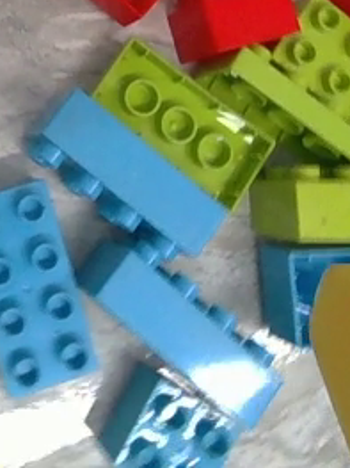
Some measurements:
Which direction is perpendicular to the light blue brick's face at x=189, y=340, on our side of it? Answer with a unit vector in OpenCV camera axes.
[0.37, 0.12, -0.92]

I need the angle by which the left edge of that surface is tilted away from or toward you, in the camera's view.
Toward me by 23 degrees.

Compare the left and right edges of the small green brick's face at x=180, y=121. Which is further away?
The right edge.

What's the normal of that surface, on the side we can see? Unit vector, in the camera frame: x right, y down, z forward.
[0.38, 0.10, -0.92]

